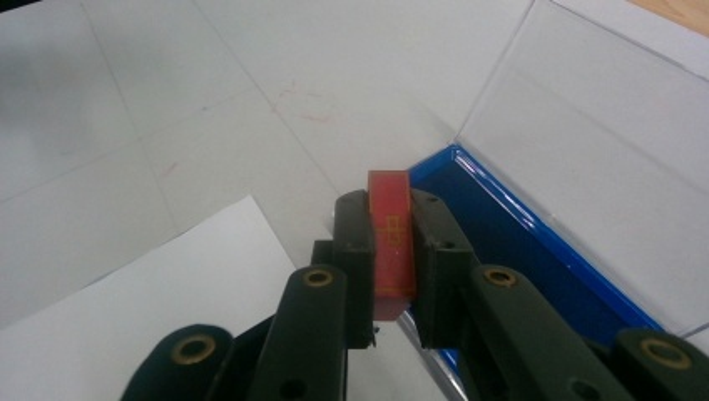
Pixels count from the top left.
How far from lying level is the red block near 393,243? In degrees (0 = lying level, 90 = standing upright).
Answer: 3 degrees
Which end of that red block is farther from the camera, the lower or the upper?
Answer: upper
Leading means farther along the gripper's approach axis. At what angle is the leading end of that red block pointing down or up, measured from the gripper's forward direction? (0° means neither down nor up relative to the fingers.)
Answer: 43 degrees up
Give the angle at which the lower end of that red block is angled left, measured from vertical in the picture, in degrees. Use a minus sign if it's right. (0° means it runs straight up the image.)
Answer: -2
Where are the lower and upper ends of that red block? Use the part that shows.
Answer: 397,320 and 390,170
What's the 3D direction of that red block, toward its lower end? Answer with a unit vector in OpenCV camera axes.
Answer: (-0.01, 0.87, -0.49)
